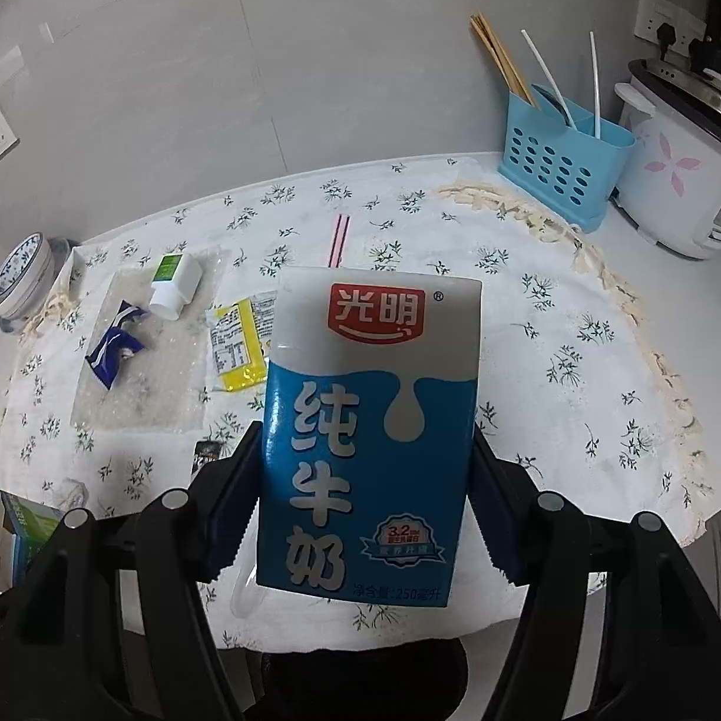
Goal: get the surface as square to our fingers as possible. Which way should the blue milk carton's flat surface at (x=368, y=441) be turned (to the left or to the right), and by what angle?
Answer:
Turn it right by 4 degrees
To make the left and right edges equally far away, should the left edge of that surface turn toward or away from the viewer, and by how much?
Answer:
Turn it toward the viewer by 4 degrees
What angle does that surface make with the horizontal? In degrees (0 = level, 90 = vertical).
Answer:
20 degrees
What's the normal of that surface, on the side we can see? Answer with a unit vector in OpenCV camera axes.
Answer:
x=-0.08, y=-0.10, z=-0.99
